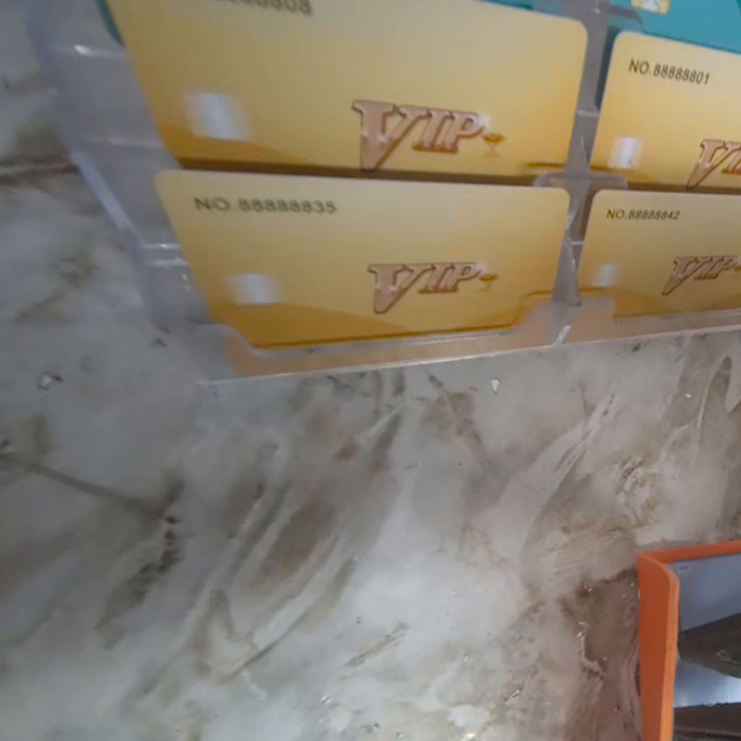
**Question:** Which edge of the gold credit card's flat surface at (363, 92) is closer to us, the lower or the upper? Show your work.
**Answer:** Normal (right, down, forward): (0.18, 0.74, -0.65)
Result: upper

